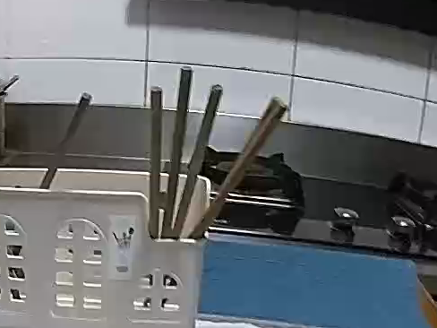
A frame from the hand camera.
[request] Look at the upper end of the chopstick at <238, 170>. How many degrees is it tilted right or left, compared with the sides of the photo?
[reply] right by 32 deg
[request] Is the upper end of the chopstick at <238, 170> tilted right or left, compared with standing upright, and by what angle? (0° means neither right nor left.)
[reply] right by 23 deg
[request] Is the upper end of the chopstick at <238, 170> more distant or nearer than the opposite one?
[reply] nearer
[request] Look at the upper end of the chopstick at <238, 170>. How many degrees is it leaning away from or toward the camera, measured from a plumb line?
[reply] toward the camera by 21 deg
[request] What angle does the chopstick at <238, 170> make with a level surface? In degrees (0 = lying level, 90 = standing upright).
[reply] 60 deg
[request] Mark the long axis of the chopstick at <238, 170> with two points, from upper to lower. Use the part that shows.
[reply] <281, 100> and <193, 241>
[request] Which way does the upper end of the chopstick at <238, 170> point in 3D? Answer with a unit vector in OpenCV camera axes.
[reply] x=0.43, y=-0.72, z=-0.54
